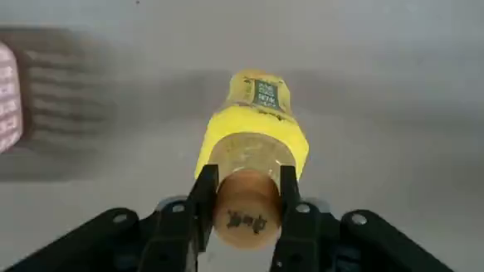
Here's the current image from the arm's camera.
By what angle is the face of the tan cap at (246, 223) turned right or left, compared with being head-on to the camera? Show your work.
Normal (right, down, forward): [-0.09, 0.25, -0.96]
Result: 4 degrees left
